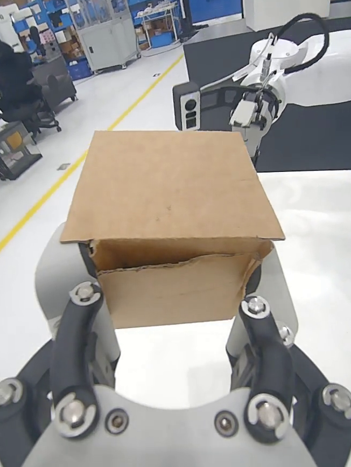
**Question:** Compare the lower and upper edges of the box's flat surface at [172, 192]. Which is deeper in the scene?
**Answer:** Upper

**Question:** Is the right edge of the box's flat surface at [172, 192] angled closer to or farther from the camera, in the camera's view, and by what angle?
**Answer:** Farther by 3 degrees

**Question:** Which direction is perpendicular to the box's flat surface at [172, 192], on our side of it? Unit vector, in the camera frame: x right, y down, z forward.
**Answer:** x=0.04, y=-0.64, z=-0.77

